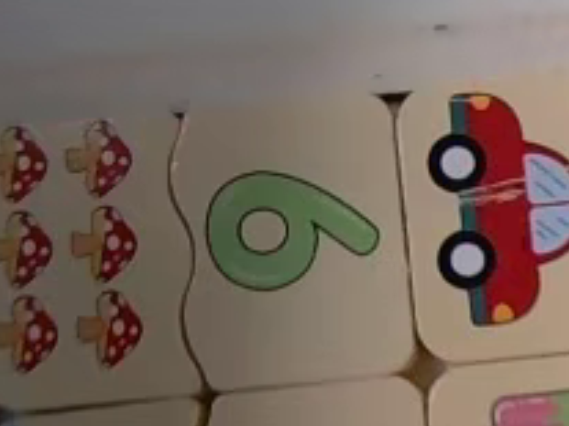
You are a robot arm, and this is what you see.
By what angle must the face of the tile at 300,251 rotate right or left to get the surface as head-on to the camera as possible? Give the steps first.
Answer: Normal (right, down, forward): [-0.29, -0.30, -0.91]
Result: Turn it 17° right.
